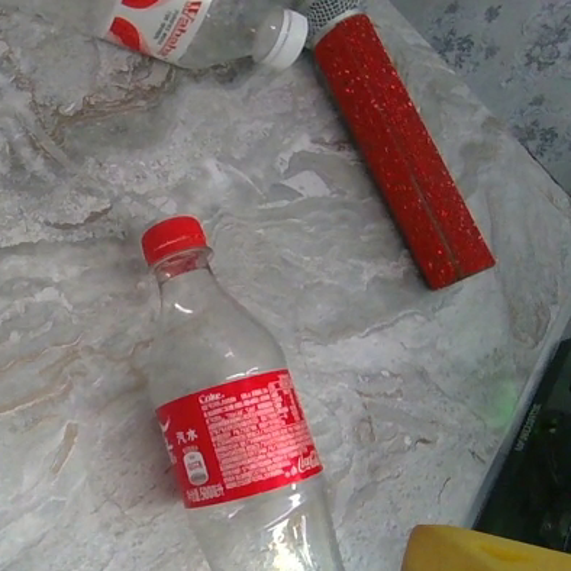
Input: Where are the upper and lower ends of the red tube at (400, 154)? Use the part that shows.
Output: (336, 25) and (462, 279)
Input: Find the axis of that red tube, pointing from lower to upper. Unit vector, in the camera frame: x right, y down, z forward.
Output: x=-0.41, y=-0.91, z=0.10
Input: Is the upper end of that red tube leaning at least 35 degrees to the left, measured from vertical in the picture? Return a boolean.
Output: false
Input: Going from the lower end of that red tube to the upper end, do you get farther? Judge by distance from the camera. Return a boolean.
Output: true
